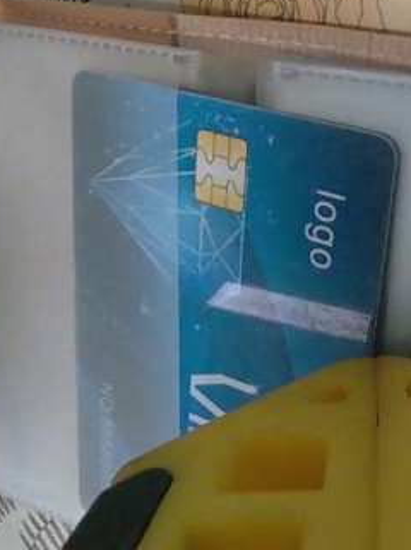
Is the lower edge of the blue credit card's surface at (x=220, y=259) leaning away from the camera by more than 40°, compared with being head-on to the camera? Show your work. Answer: Normal (right, down, forward): x=-0.56, y=0.34, z=-0.75
Result: no
